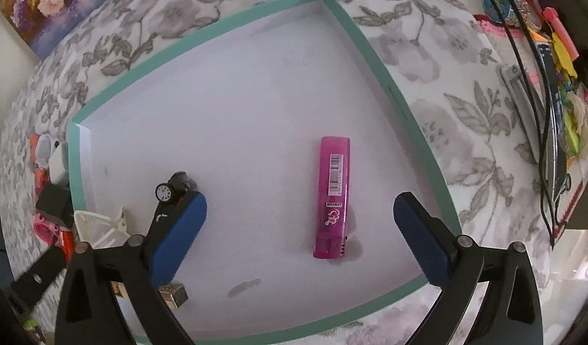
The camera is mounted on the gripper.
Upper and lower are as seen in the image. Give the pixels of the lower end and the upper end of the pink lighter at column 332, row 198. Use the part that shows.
column 328, row 259 and column 334, row 136
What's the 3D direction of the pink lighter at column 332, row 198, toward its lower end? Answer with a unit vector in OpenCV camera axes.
(-0.06, 1.00, -0.08)
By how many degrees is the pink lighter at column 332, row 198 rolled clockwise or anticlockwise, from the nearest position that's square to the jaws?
Clockwise by 4 degrees.
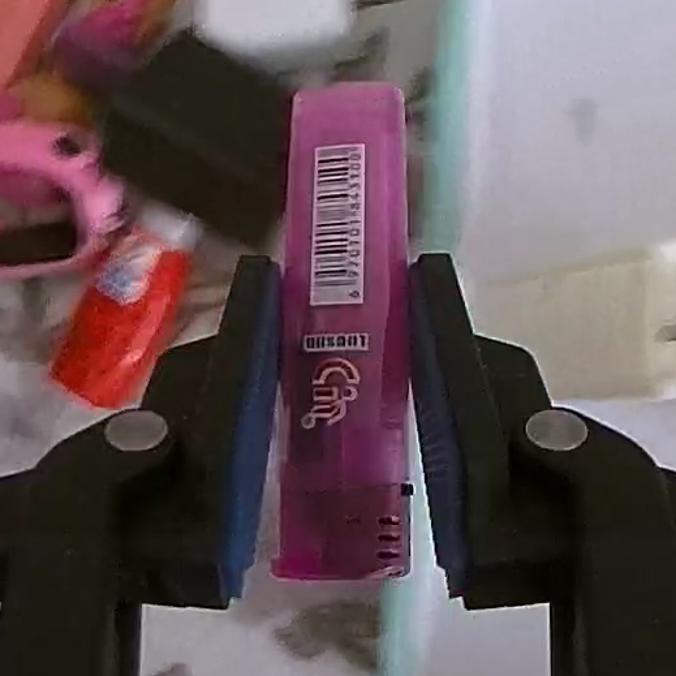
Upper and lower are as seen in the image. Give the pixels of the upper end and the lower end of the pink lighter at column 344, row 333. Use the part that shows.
column 351, row 83 and column 336, row 580
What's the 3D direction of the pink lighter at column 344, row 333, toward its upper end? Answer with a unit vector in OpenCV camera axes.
(0.03, -1.00, 0.09)
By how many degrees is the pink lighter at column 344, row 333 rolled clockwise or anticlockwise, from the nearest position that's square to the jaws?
Clockwise by 2 degrees.
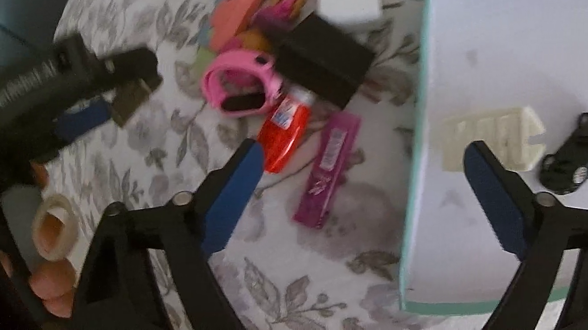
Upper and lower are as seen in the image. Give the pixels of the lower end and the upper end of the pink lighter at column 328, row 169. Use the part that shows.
column 308, row 226 and column 347, row 112
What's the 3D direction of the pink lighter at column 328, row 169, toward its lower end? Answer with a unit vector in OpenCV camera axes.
(-0.33, 0.93, 0.14)
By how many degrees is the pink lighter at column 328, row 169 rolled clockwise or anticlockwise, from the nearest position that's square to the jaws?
Clockwise by 21 degrees.
